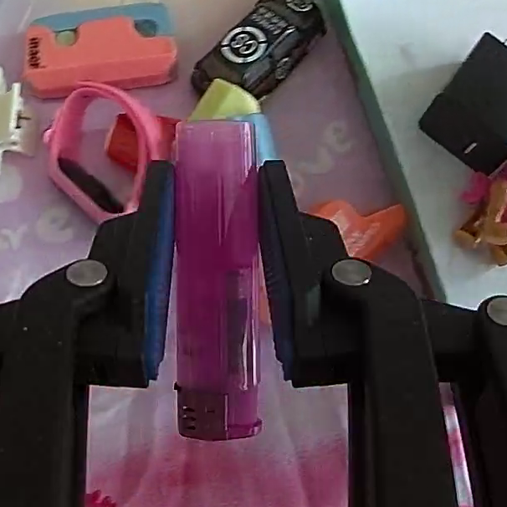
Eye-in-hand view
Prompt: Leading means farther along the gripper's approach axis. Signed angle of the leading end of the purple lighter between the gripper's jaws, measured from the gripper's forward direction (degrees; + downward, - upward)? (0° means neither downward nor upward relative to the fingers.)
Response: -63

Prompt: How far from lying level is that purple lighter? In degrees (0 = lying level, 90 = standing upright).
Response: 22 degrees.

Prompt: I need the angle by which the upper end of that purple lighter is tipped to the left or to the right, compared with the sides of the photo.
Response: 0 degrees.

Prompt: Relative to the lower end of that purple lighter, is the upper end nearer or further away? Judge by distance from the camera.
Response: Nearer.

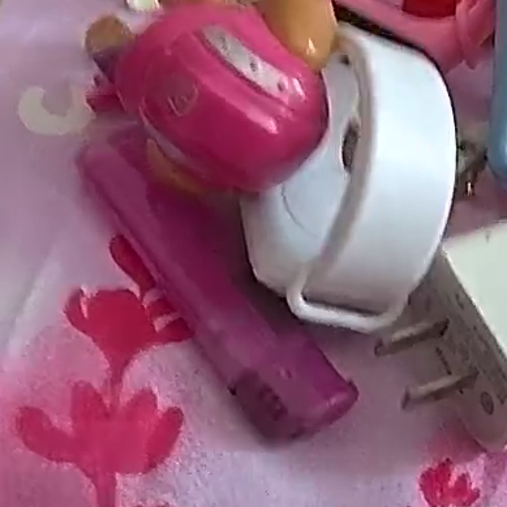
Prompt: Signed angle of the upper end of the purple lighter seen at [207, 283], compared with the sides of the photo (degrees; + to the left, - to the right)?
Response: 38

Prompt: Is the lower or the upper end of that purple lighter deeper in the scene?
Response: Upper.

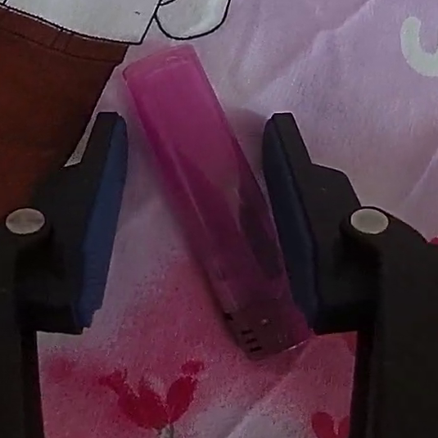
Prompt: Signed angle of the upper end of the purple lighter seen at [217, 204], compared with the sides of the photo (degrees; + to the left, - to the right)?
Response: 21

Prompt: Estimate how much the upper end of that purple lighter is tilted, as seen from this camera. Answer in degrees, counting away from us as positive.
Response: -3

